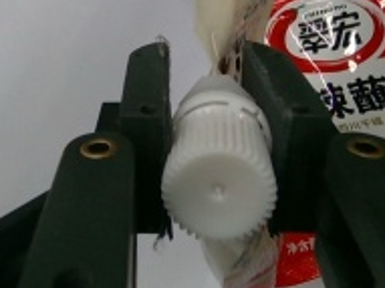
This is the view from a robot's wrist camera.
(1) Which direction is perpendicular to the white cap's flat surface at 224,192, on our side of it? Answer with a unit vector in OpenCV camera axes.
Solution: x=-0.04, y=0.46, z=-0.89
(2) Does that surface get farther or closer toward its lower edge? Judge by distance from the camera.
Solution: farther
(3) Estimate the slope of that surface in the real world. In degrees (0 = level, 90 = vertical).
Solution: 47 deg
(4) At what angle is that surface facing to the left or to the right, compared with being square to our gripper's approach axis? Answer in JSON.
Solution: {"direction": "left", "degrees": 6}
